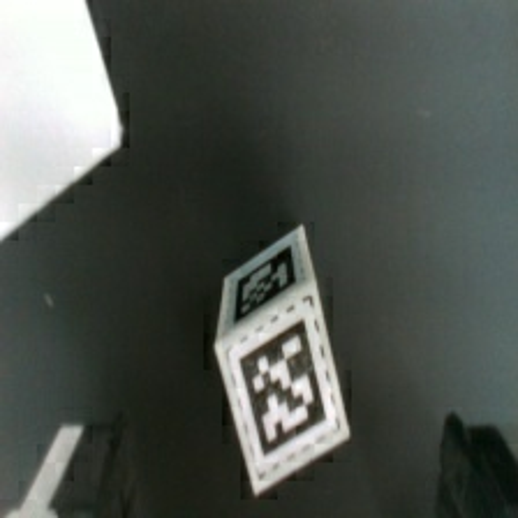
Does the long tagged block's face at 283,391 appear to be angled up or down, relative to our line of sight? down
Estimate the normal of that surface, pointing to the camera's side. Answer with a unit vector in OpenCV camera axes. (-0.01, 0.30, -0.95)
